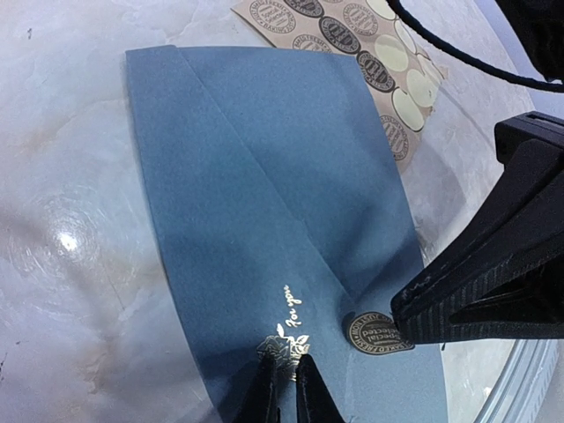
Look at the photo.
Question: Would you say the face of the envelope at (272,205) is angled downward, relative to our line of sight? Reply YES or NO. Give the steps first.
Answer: Normal (right, down, forward): x=0.45, y=-0.19, z=-0.87
Result: NO

